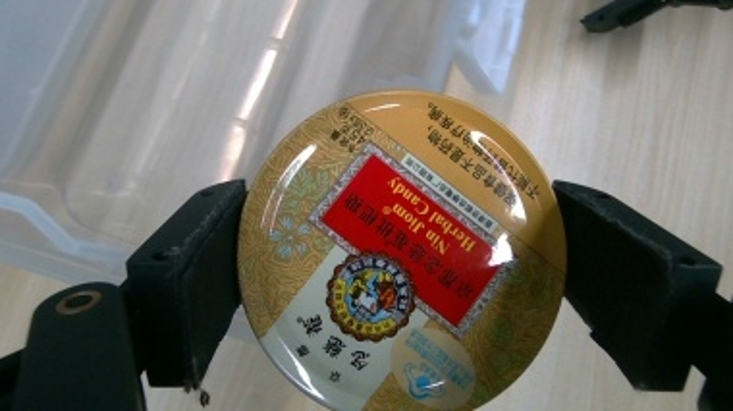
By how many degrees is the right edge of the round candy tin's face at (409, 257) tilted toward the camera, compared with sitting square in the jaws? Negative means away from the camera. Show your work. Normal (right, down, forward): [0.05, 0.00, -1.00]
Line between the fingertips: [1.00, 0.00, 0.01]
Result: -2
